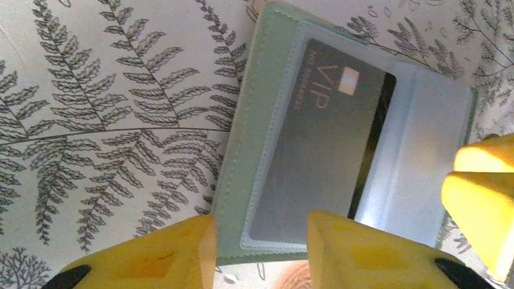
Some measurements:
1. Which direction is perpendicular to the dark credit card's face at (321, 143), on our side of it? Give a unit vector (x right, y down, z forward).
[0.41, 0.20, -0.89]
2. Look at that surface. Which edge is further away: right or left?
the right edge
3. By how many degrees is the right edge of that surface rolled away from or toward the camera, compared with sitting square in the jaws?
away from the camera by 25 degrees
